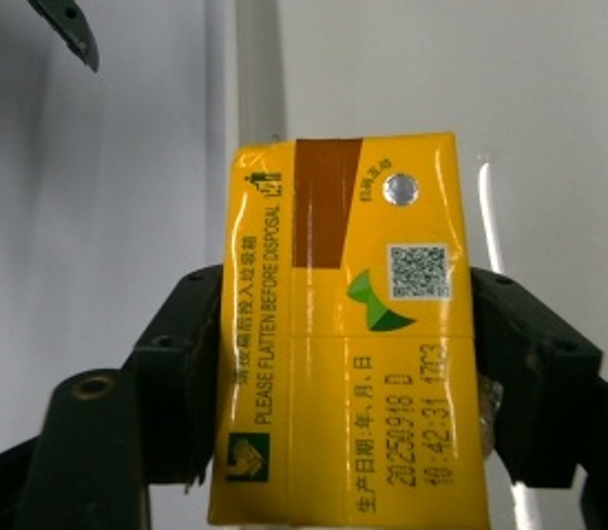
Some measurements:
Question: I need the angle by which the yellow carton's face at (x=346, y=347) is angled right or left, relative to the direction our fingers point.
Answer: left by 8 degrees

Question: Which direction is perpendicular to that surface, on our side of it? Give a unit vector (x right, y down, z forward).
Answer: x=-0.08, y=-0.30, z=-0.95

